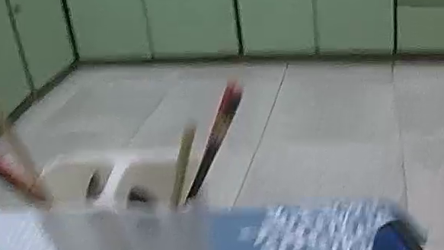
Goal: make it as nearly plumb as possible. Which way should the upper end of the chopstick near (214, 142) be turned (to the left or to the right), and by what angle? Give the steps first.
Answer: Ends: upper (237, 83); lower (189, 201)
Axis, lower to upper (right, down, forward): x=0.31, y=-0.76, z=-0.58
Up: x=-0.12, y=-0.86, z=-0.50
Result: turn it 24 degrees to the left
